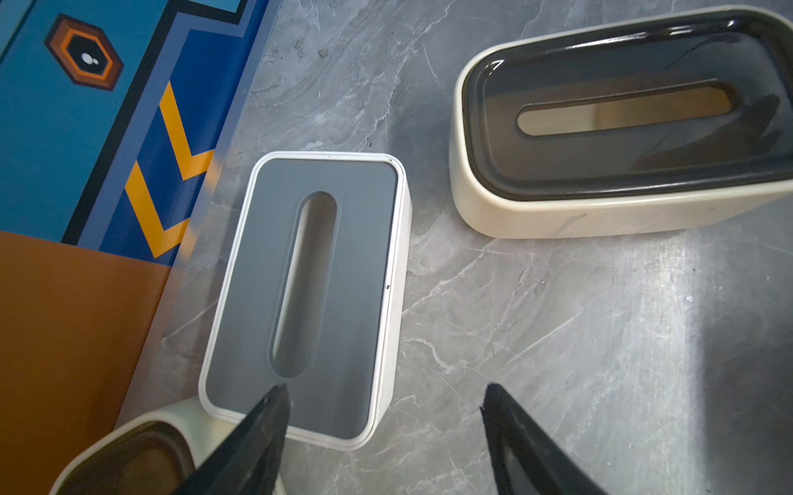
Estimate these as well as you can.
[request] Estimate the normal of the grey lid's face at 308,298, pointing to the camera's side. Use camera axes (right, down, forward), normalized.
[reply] [-0.16, -0.25, -0.96]
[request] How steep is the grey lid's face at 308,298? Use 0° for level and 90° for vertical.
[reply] 1 degree
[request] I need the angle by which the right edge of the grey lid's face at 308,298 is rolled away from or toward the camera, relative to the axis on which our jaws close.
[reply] 10 degrees toward the camera
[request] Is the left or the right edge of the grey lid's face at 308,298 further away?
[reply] the left edge
